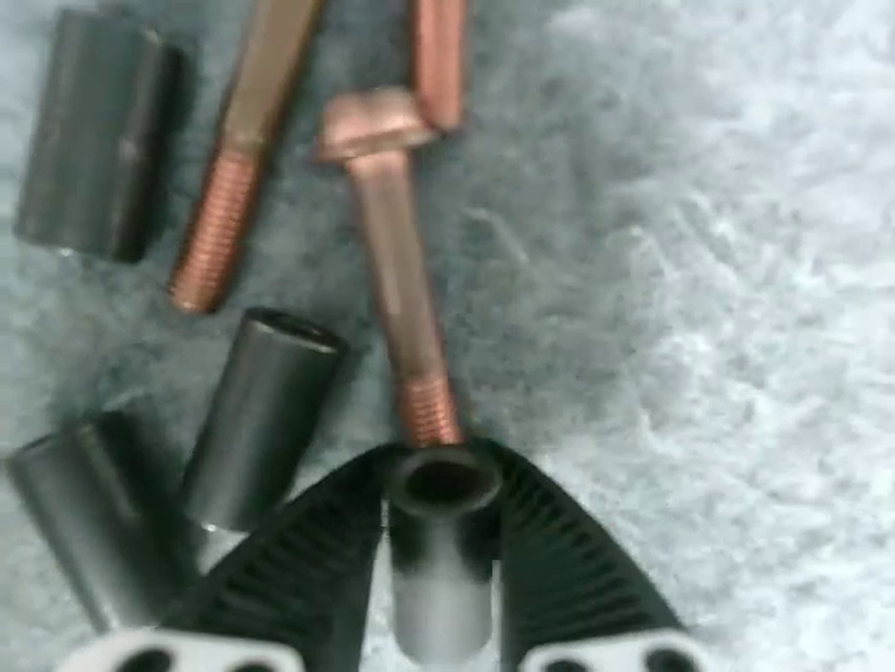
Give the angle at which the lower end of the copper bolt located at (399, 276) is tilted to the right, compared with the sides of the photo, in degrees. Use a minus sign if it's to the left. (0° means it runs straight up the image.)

12

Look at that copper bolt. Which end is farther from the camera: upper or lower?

lower

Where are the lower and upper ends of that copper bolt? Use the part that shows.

(437, 447) and (359, 92)

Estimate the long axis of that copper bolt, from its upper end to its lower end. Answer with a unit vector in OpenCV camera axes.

x=0.19, y=0.95, z=0.24

